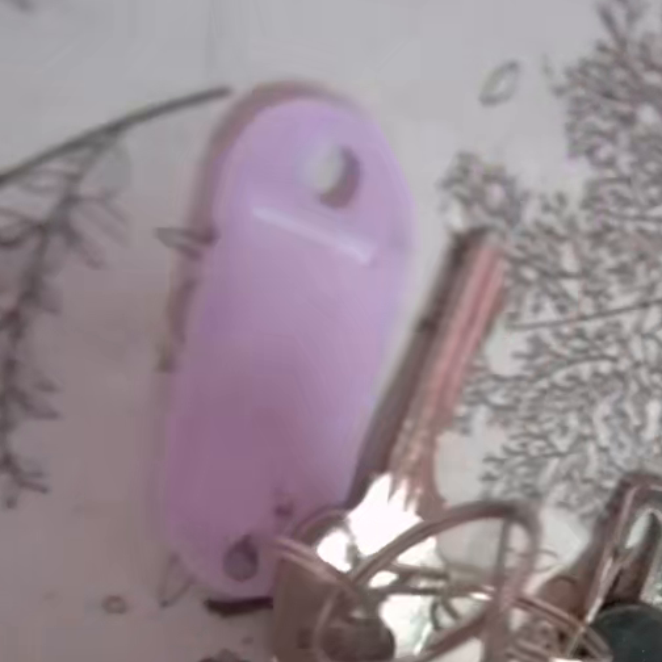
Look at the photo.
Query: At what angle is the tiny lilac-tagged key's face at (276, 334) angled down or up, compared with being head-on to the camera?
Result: 3° down
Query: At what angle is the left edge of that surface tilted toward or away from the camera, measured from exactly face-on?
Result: 19° toward
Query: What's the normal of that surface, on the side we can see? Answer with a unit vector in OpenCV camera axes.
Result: (0.38, 0.05, -0.93)
